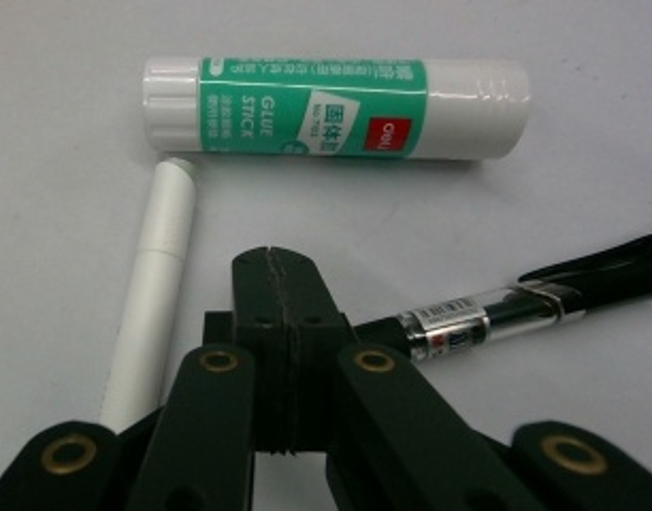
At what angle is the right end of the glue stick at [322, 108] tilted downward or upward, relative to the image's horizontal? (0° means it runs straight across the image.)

2° downward.

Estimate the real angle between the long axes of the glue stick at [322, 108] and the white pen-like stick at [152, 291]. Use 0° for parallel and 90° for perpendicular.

85°.

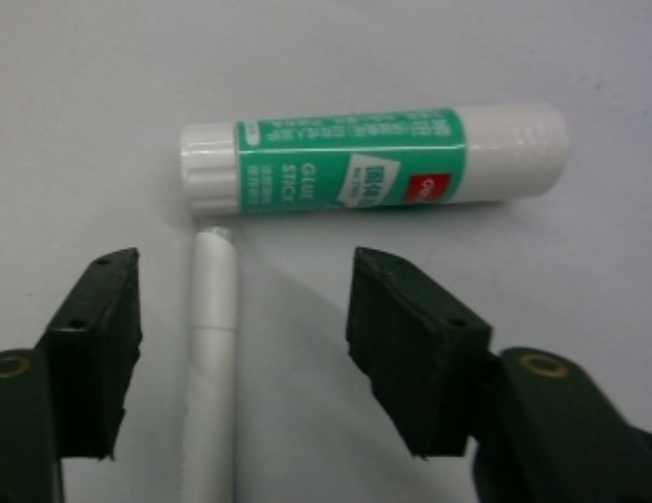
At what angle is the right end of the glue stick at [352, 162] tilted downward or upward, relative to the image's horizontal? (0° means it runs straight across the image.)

4° upward.

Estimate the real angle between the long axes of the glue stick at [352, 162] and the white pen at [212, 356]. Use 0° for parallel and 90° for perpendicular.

85°.

